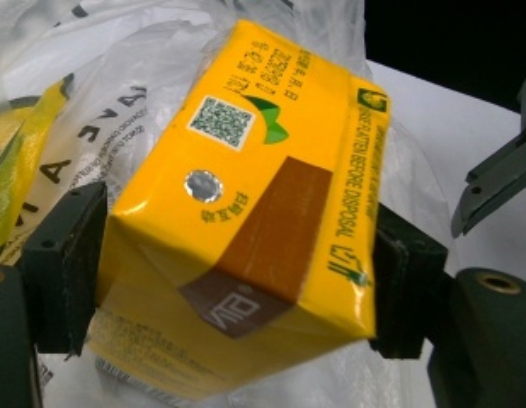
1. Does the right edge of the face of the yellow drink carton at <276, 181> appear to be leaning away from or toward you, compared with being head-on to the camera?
Away from me
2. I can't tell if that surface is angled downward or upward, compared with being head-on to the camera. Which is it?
Upward
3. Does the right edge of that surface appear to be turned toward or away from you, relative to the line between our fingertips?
Away from me
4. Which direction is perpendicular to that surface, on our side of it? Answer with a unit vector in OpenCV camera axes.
(0.37, -0.48, -0.80)
